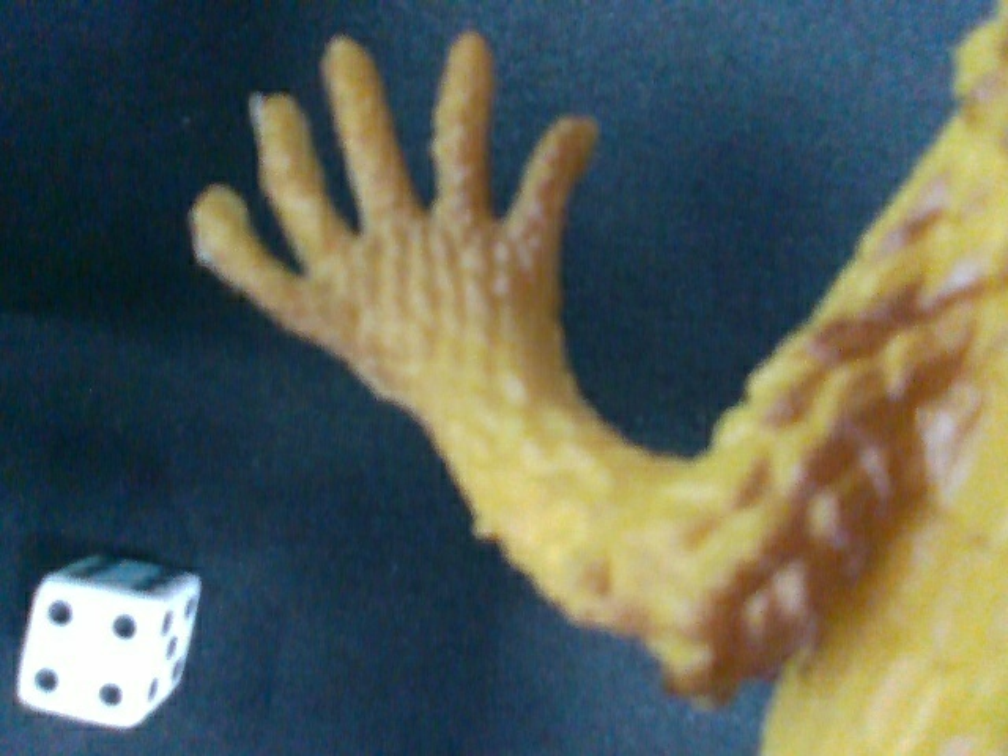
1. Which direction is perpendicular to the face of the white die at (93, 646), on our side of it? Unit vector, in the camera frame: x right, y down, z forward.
[-0.02, 0.00, -1.00]
